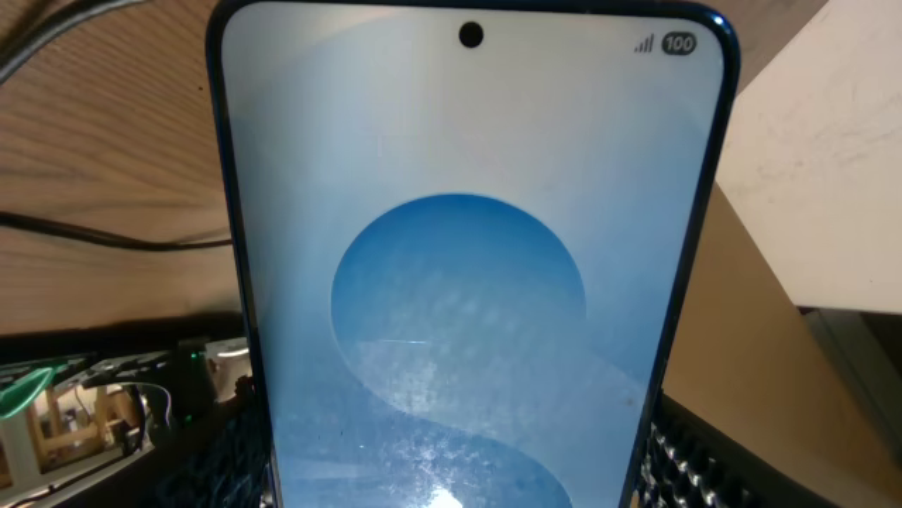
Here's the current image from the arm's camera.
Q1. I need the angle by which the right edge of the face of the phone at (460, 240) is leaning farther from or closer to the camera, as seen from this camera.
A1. closer by 1 degree

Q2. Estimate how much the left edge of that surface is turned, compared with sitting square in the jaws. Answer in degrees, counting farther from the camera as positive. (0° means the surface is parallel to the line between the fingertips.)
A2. 2

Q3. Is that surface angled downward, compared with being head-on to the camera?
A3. yes

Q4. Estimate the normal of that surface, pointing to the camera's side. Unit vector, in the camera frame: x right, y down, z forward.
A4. [-0.04, 0.35, -0.94]

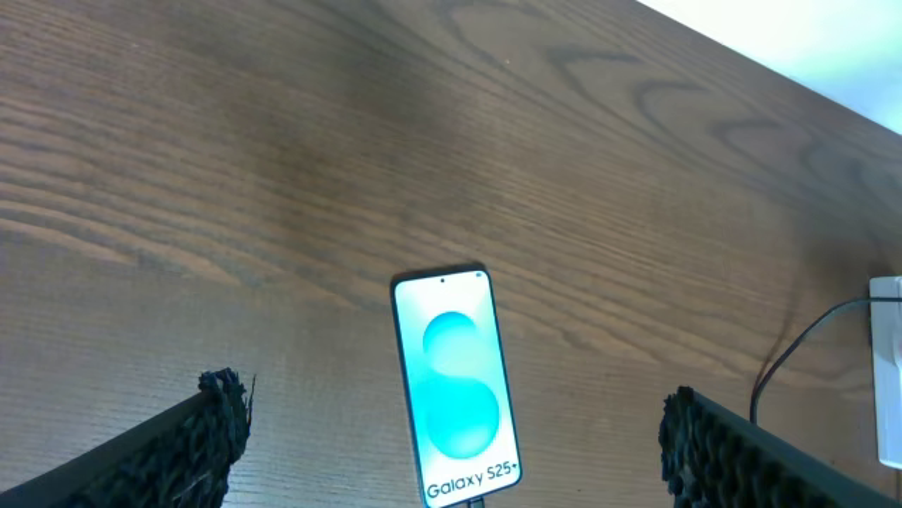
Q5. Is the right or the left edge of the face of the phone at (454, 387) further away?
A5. right

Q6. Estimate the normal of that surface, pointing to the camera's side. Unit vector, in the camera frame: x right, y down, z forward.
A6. [0.32, -0.14, -0.94]

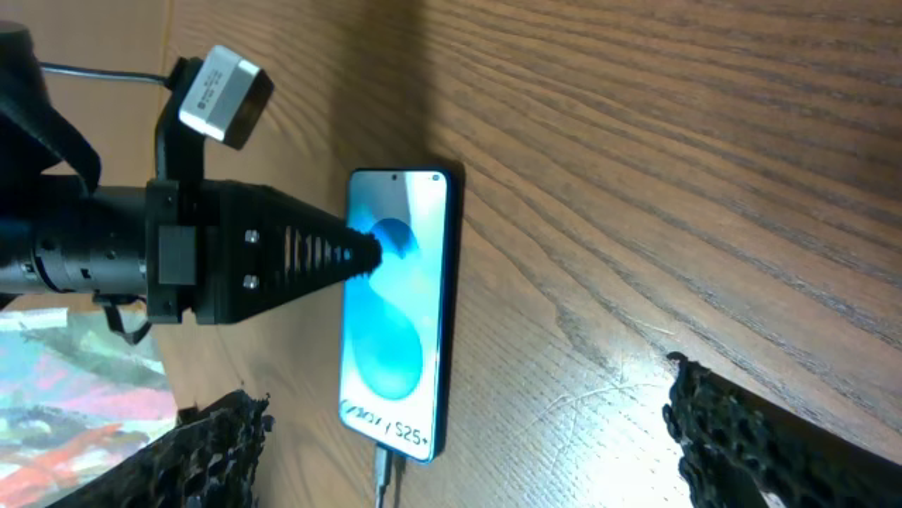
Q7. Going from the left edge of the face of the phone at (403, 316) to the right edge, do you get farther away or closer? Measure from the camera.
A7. closer

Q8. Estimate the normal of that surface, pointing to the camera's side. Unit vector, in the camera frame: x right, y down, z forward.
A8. [-0.65, 0.02, -0.76]

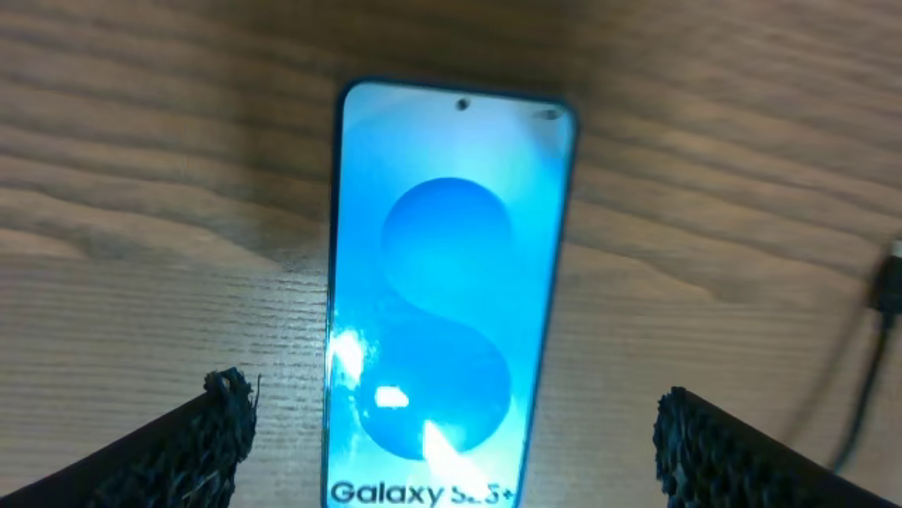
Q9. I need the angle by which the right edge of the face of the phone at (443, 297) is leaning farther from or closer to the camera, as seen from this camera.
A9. farther by 5 degrees

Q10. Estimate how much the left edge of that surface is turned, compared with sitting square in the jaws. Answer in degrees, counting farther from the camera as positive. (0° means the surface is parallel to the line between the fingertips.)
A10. -6

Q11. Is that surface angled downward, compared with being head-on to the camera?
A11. yes

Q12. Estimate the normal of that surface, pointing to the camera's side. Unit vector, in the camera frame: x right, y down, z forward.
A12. [0.10, 0.23, -0.97]

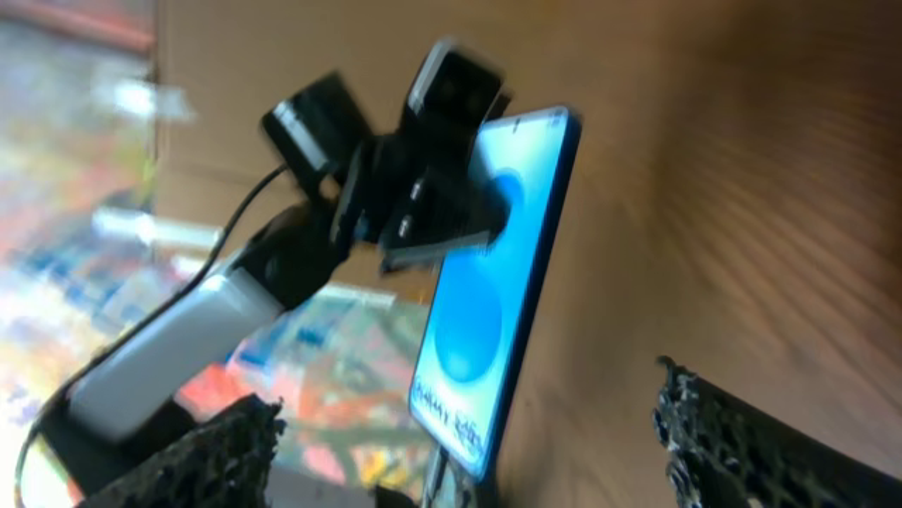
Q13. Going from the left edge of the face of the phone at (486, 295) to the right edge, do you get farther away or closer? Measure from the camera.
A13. closer

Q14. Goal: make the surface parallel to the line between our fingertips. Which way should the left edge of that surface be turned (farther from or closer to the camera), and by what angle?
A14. turn it closer to the camera by 57 degrees

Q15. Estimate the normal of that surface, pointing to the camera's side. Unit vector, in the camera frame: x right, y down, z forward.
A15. [-0.84, -0.20, -0.51]

